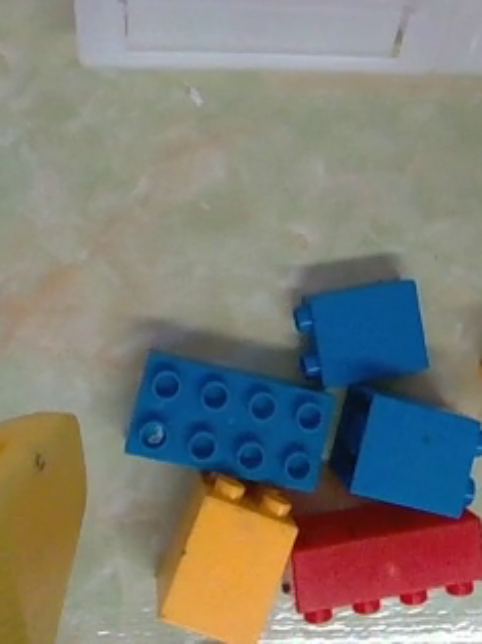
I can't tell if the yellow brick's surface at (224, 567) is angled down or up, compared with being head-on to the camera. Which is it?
Down
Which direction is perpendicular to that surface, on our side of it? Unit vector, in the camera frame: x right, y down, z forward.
x=0.10, y=0.08, z=-0.99
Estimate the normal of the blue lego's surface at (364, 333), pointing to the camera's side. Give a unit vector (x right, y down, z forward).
x=0.11, y=0.07, z=-0.99
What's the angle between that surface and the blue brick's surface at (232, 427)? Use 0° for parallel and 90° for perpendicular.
1 degree
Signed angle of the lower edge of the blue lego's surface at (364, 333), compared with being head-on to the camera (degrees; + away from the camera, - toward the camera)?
5
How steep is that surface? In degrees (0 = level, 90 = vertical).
1 degree
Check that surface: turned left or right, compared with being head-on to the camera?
Right
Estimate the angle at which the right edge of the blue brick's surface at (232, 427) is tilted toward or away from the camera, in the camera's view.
5 degrees away
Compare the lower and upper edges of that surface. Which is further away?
Lower
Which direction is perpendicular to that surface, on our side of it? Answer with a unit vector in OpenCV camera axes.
x=0.09, y=0.07, z=-0.99
